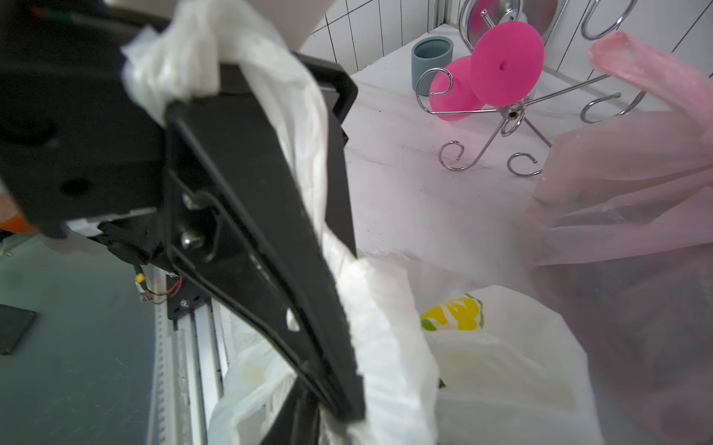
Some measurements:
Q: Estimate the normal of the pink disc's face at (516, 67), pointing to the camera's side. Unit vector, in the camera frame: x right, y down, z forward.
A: [-0.16, 0.38, -0.91]
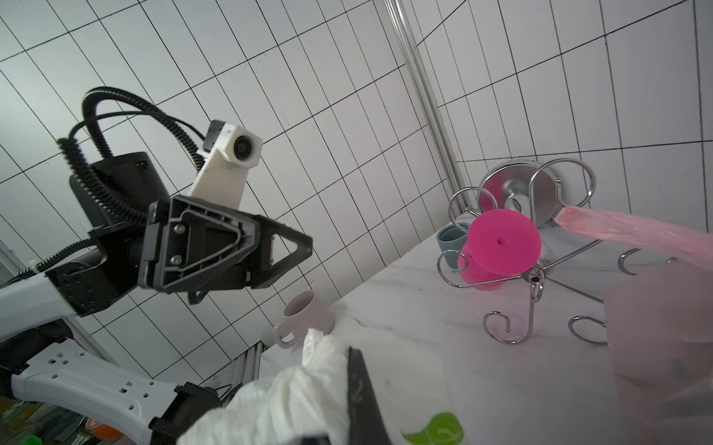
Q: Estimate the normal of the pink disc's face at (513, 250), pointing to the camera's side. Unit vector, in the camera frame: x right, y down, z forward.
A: [-0.44, -0.17, -0.88]
